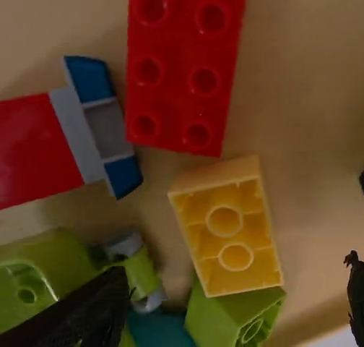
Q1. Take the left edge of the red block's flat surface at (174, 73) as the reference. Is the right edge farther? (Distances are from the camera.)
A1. No

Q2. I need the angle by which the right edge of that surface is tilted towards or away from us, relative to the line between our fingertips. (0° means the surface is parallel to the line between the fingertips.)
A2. Towards us by 1 degree

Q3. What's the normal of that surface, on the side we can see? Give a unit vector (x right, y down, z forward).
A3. x=-0.19, y=0.35, z=-0.91

